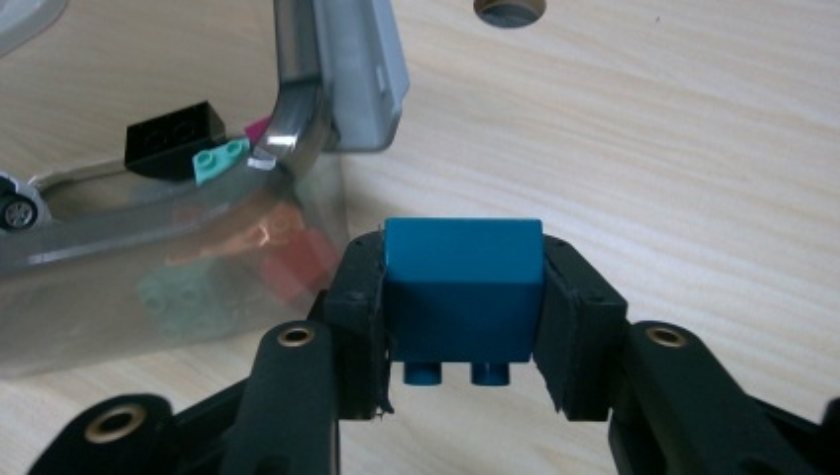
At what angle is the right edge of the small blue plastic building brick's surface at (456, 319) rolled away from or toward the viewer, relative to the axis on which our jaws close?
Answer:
2 deg toward the viewer
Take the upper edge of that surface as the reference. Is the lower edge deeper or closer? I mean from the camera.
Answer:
Deeper
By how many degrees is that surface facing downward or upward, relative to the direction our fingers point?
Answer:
6 deg downward
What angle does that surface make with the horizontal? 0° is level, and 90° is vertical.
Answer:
49 deg
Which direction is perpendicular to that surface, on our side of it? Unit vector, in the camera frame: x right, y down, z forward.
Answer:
[-0.03, 0.40, -0.92]
